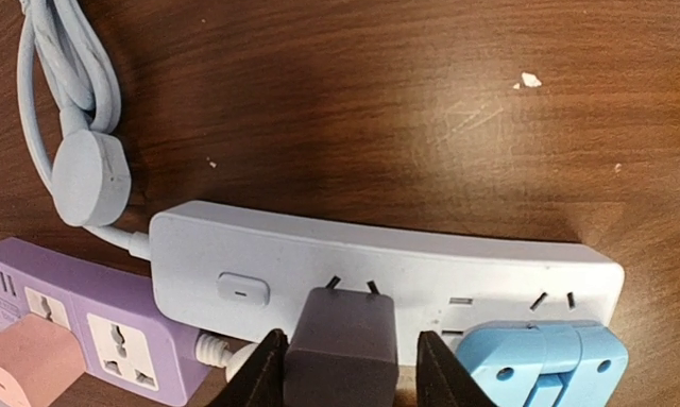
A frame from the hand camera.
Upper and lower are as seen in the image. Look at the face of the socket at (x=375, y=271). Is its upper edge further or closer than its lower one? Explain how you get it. Normal (right, down, forward): [-0.10, 0.20, -0.97]
Result: closer
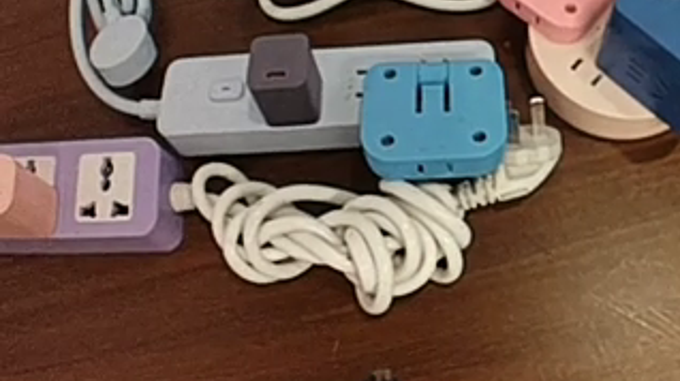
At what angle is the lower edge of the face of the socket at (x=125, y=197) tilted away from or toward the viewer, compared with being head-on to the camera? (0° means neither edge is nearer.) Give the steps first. Normal (right, down, forward): [-0.21, -0.27, -0.94]
Result: toward by 17 degrees
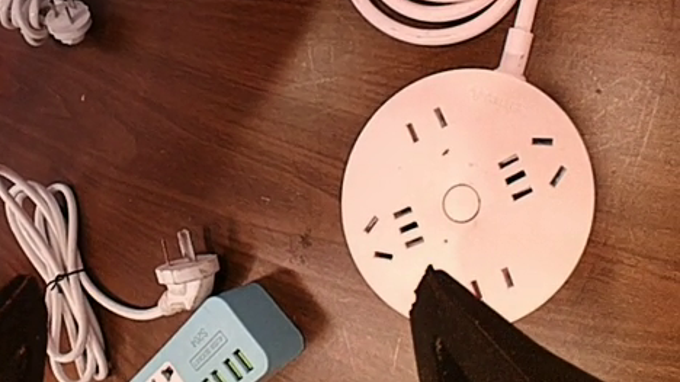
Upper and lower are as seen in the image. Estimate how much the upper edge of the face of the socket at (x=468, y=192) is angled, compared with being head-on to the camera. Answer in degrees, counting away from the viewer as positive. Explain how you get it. Normal (right, down, forward): [-0.45, 0.08, -0.89]
Result: -6
